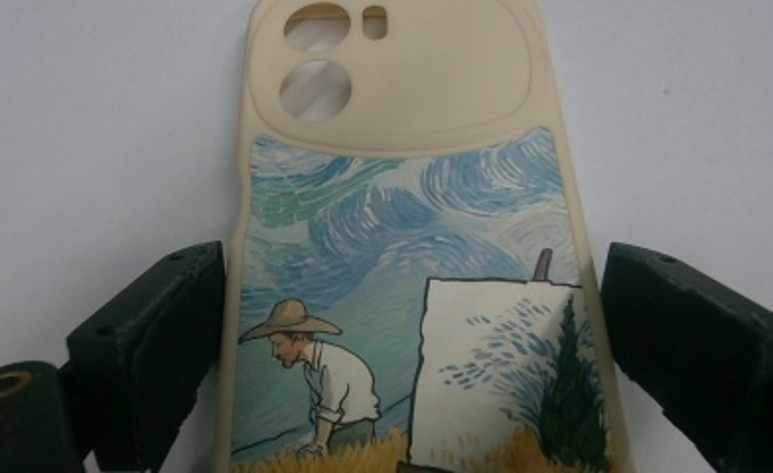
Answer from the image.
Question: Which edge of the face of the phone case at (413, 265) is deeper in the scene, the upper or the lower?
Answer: upper

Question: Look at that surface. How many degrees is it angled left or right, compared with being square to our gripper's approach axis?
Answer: 1 degree left

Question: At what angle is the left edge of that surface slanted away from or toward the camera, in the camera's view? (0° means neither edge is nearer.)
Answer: 4 degrees toward

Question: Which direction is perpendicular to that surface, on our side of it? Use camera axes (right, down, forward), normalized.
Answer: (0.01, -0.37, -0.93)

